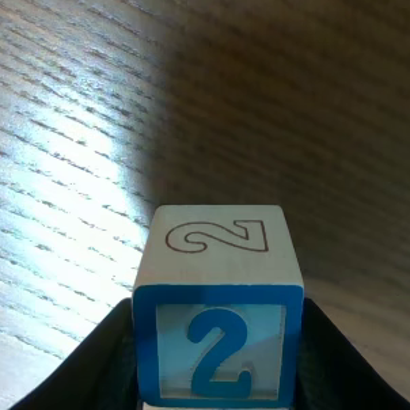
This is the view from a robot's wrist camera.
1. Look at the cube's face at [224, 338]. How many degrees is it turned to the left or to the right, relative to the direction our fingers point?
2 degrees to the left
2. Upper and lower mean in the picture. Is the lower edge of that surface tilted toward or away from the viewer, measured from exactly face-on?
away from the viewer
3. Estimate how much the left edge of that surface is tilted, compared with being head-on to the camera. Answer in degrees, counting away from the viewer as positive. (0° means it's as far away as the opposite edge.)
1
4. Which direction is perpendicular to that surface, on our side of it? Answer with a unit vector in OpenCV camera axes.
x=-0.05, y=0.37, z=-0.93
